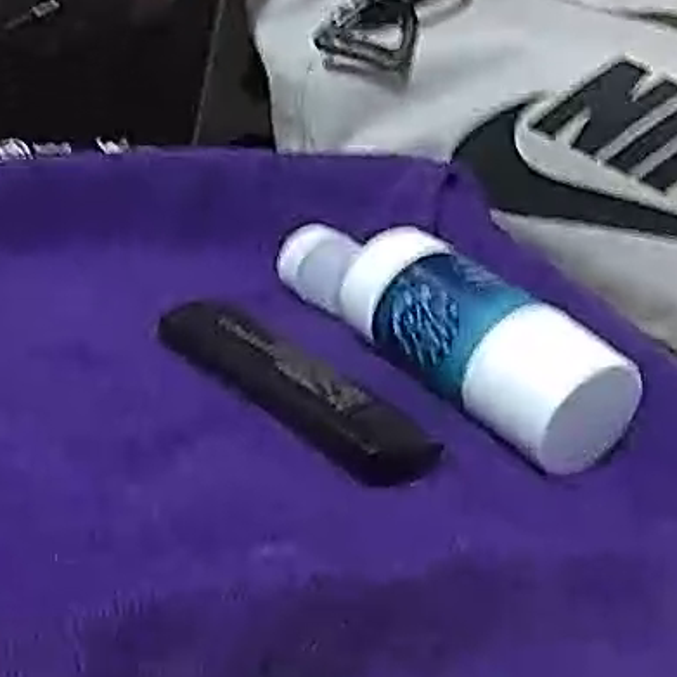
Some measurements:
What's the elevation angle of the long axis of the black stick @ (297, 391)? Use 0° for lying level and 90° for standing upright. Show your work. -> Ends: right (423, 481); left (167, 308)
Axis, left to right (right, down, forward): x=0.67, y=0.45, z=-0.59
Up: x=0.23, y=-0.87, z=-0.44
Result: 1 degree
